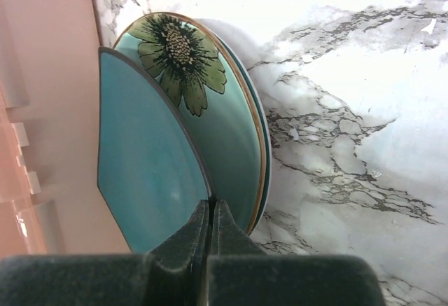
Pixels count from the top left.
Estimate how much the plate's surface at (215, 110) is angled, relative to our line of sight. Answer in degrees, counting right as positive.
-43

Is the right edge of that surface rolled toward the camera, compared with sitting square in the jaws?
Yes.

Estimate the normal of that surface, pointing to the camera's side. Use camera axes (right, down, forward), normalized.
[-0.66, 0.16, -0.73]

